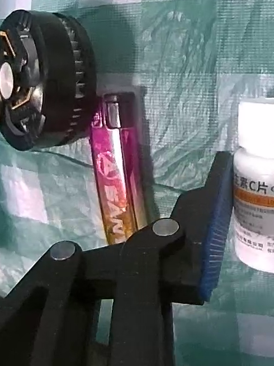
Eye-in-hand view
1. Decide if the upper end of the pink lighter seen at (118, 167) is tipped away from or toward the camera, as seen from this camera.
toward
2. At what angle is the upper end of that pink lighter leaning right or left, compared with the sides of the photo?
4° left
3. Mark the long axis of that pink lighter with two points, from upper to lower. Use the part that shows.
(115, 91) and (126, 243)
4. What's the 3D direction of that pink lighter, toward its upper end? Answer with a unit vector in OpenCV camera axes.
(-0.05, -0.96, -0.28)
